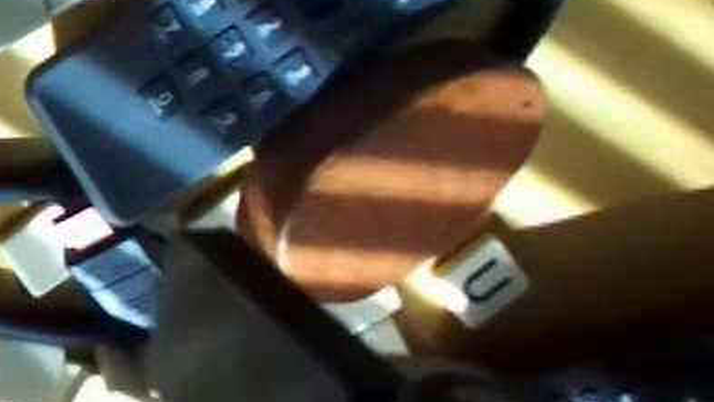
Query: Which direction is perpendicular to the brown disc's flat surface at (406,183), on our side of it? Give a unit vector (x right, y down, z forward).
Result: [0.62, 0.47, -0.63]
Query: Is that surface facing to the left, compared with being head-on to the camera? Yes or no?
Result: no
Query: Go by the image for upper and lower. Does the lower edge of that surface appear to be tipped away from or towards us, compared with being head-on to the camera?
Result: away from us
